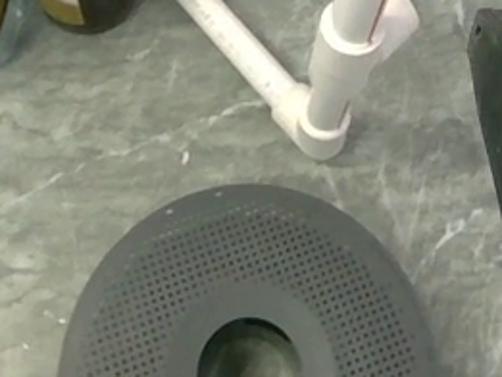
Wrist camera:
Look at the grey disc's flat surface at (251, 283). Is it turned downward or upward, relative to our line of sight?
Upward.

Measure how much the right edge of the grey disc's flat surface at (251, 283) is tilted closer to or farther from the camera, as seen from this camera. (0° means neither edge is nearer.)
Farther from the camera by 1°.

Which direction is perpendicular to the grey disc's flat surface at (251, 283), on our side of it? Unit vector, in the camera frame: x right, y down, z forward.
[0.01, -0.29, -0.96]

